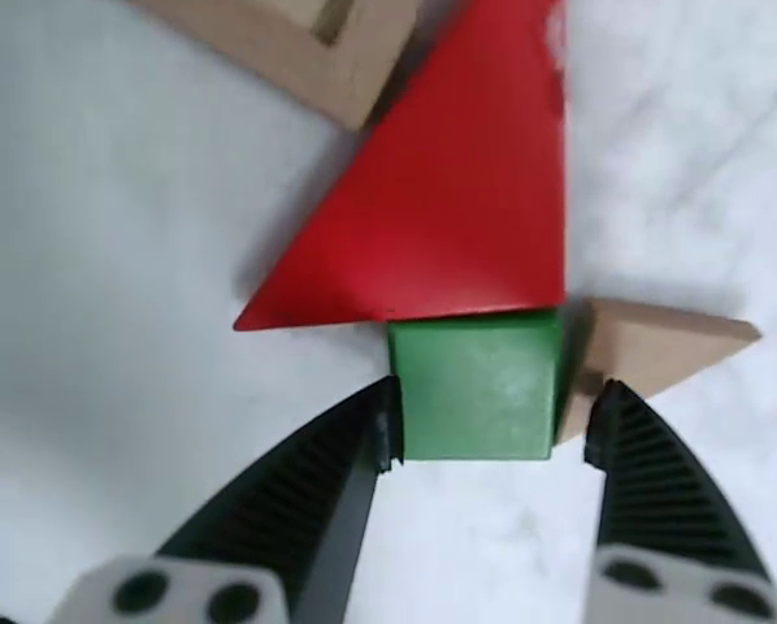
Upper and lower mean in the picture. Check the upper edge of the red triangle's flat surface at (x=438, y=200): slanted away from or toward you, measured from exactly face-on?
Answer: Toward
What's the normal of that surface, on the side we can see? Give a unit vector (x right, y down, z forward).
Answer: x=-0.10, y=0.44, z=-0.89
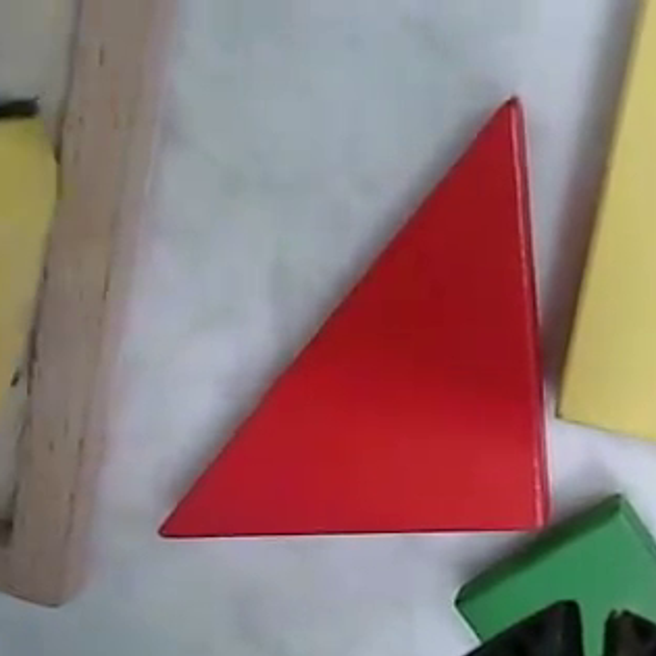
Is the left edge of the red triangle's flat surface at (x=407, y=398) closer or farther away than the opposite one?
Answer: Farther away
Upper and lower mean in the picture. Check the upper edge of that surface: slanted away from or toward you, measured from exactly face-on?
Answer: Toward
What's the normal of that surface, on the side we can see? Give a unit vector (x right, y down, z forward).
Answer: x=-0.30, y=0.18, z=-0.94
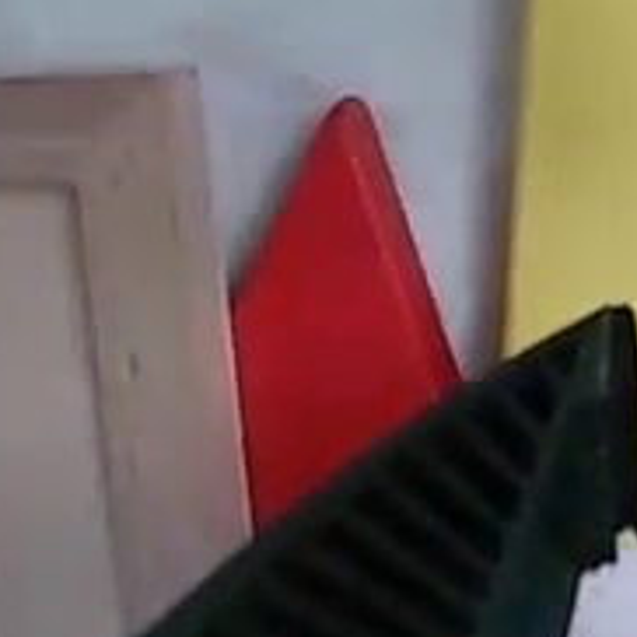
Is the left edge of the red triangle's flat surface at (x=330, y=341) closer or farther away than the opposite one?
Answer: Farther away
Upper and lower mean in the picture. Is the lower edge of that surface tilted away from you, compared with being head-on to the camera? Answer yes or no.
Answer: Yes
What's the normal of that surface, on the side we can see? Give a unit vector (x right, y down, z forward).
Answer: x=-0.33, y=0.24, z=-0.91
